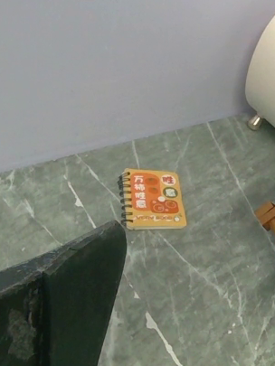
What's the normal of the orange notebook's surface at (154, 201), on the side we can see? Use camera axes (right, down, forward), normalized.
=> [0.14, -0.67, -0.72]
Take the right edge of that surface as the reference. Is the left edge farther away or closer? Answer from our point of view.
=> closer
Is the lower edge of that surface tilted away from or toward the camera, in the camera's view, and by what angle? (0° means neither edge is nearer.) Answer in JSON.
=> {"direction": "toward", "degrees": 41}
